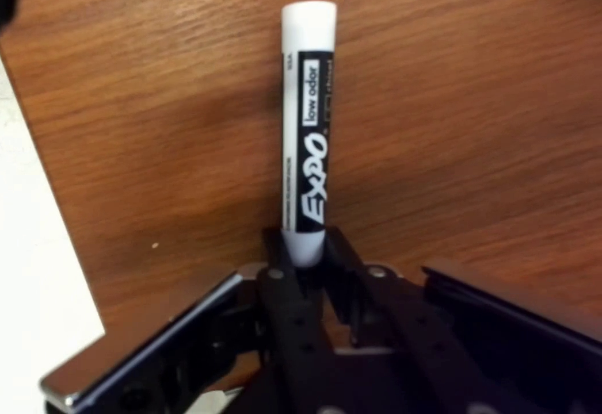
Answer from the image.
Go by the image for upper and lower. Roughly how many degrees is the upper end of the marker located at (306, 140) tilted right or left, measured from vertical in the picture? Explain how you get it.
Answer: Ends: upper (310, 1); lower (302, 267)
Result: Right by 2°.
